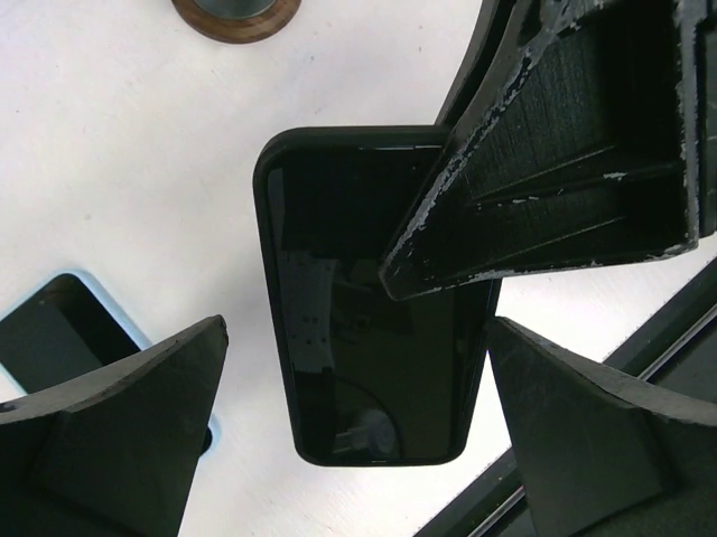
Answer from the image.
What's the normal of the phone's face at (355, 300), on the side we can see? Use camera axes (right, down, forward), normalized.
[0.00, 0.52, -0.85]
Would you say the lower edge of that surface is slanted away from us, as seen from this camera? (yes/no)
yes
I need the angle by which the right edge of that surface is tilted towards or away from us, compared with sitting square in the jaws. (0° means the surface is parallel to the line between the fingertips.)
0 degrees
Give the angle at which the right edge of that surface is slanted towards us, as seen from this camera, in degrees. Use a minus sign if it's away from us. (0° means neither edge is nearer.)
1
